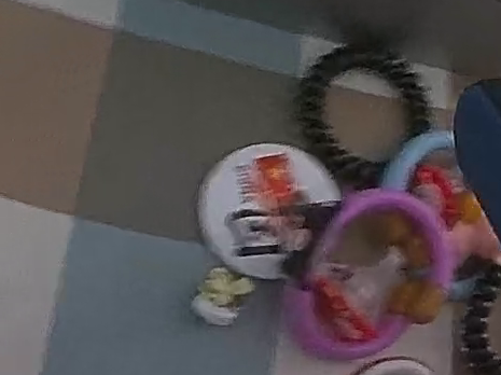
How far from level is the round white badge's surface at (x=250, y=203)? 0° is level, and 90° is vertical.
8 deg.
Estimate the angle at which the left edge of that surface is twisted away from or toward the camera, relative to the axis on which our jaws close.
6 deg toward.
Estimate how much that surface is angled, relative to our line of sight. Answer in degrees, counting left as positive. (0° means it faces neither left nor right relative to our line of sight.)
-14
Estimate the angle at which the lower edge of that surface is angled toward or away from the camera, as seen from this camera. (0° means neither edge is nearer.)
12 deg toward.
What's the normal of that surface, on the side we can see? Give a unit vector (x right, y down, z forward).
[0.23, -0.22, -0.95]
